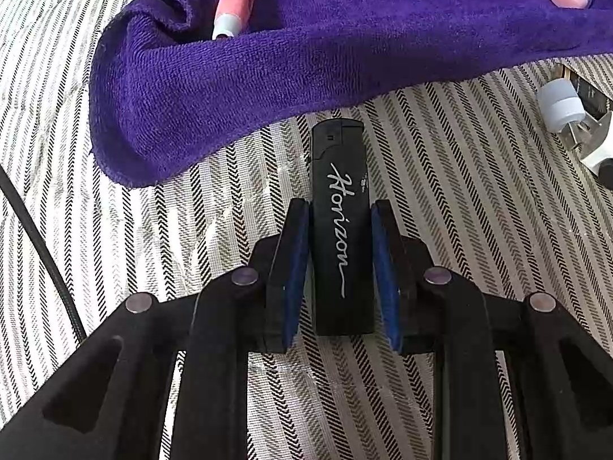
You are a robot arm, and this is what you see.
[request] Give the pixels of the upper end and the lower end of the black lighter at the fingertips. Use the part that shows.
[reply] (337,117) and (346,336)
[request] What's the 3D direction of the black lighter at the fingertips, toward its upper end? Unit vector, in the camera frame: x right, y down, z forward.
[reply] x=-0.01, y=-0.99, z=0.11
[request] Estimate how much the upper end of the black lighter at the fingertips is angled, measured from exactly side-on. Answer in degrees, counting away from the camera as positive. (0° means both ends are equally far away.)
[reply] 7
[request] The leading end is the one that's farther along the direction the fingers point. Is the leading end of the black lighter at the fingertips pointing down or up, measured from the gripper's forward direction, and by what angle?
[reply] Up by 50 degrees.
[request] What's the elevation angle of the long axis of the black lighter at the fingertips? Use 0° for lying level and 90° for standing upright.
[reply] 6 degrees.
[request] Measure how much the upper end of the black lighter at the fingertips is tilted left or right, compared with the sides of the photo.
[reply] Left by 2 degrees.
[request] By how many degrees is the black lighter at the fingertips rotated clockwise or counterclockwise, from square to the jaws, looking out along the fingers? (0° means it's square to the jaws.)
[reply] Counterclockwise by 3 degrees.
